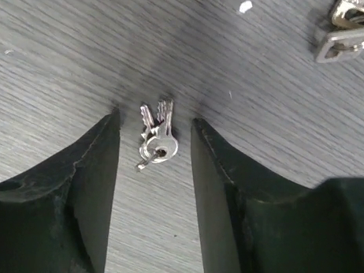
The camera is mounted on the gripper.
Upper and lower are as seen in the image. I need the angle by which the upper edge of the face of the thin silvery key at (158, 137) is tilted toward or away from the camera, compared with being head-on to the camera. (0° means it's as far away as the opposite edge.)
38° toward
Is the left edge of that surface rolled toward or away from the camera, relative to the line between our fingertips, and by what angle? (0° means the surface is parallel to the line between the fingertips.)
1° away
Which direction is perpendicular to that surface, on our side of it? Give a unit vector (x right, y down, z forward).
x=0.04, y=0.62, z=-0.78
